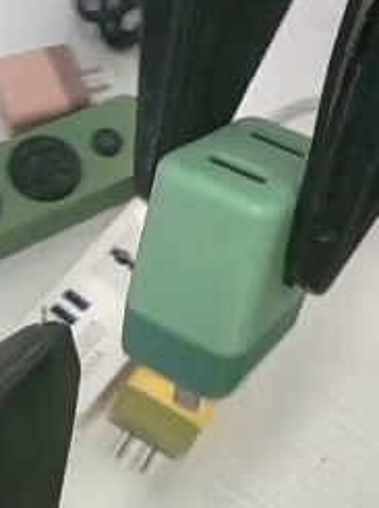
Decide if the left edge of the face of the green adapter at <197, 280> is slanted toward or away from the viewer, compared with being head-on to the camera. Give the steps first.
Normal (right, down, forward): [-0.46, 0.35, -0.82]
Result: Away.

